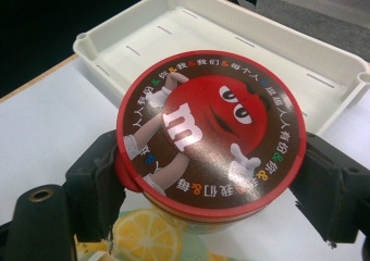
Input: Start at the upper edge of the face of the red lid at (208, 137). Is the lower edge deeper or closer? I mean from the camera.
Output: closer
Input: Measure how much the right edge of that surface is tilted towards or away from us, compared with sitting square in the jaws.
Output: 0°
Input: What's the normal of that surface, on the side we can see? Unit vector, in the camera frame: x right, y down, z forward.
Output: [0.01, -0.44, -0.90]
